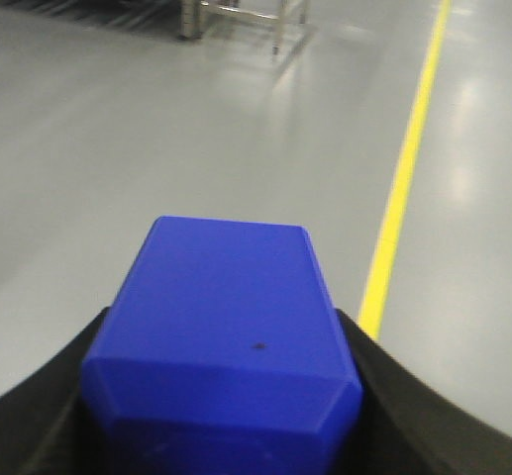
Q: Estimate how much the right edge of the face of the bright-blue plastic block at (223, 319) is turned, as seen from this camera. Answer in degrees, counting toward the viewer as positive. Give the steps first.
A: Normal (right, down, forward): (0.09, -0.89, -0.46)
Result: -5
